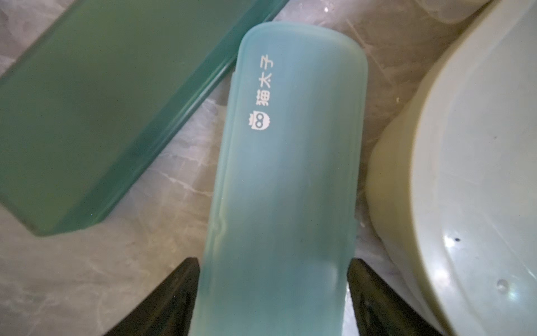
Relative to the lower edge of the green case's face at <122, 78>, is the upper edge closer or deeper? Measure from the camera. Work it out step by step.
Normal (right, down, forward): [0.06, -0.10, -0.99]
Result: Deeper
